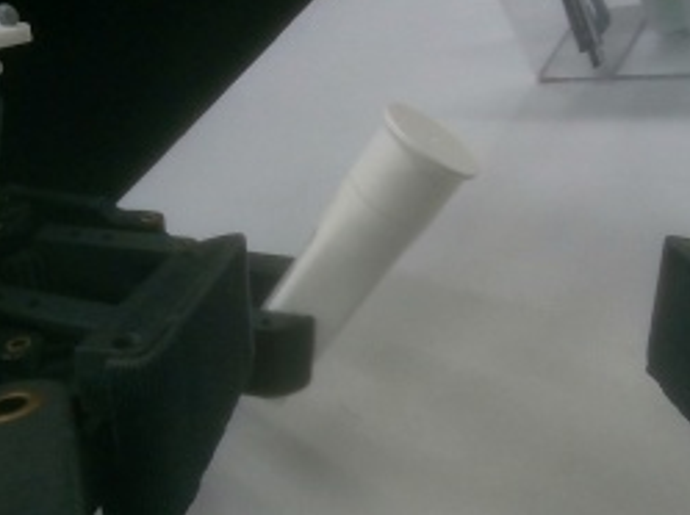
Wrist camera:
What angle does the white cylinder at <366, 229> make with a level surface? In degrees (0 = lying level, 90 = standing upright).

25°

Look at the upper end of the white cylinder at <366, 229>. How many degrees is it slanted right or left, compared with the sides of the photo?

36° right

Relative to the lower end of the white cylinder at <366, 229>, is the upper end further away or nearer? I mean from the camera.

Nearer

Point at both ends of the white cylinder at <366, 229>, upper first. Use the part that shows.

<441, 125> and <291, 334>

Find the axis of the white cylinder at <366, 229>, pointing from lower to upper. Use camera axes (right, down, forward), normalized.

(0.52, -0.74, -0.43)

